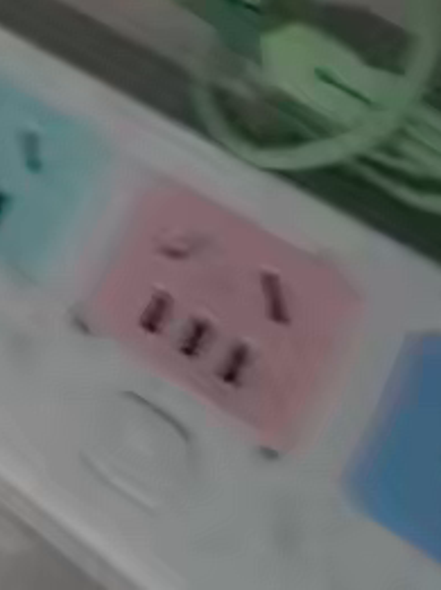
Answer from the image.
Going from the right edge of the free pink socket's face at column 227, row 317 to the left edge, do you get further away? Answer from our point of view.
Yes.

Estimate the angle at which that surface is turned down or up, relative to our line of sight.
Up by 22°.

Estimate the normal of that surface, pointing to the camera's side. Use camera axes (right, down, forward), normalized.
[-0.14, -0.37, -0.92]

